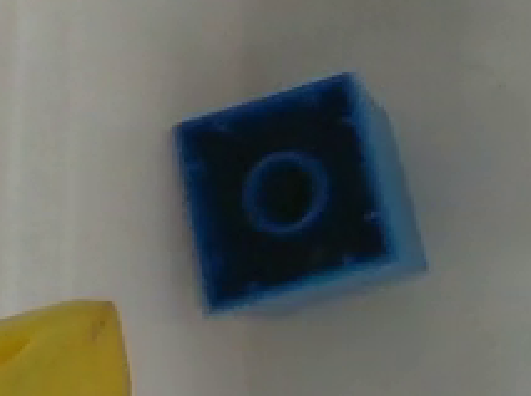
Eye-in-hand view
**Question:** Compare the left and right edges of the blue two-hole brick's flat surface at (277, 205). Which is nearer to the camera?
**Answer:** right

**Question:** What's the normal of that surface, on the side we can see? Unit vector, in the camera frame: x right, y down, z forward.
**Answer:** (-0.24, 0.03, -0.97)

